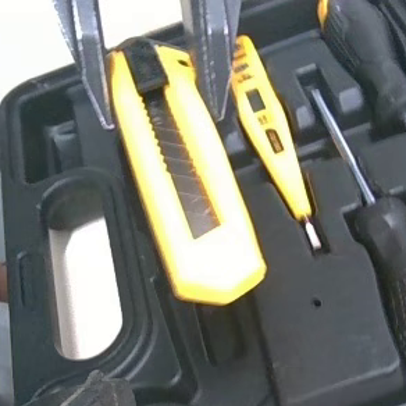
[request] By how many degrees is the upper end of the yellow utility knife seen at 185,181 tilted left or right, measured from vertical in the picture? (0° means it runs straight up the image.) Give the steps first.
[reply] Ends: upper 140,39; lower 224,304
Result: left by 18 degrees
